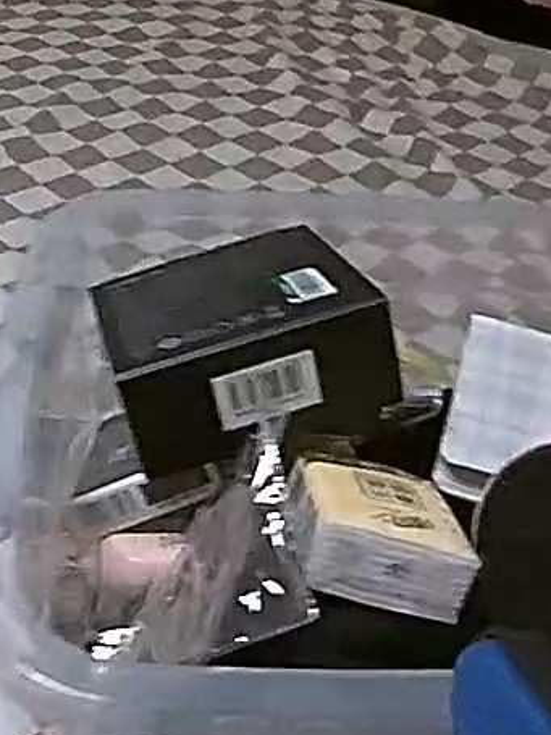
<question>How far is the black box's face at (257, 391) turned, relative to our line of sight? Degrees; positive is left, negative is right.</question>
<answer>-15</answer>
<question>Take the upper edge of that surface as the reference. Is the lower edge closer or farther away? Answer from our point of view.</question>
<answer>farther away</answer>
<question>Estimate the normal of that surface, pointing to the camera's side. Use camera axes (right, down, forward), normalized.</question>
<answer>x=0.25, y=0.33, z=-0.91</answer>
